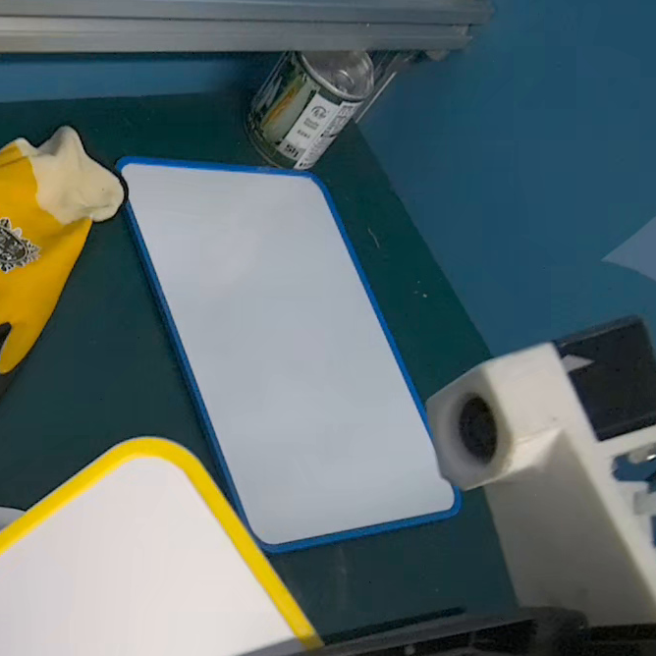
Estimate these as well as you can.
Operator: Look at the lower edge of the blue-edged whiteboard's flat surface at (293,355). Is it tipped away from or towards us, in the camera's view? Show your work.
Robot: Normal (right, down, forward): x=0.64, y=-0.55, z=-0.54
Result: towards us
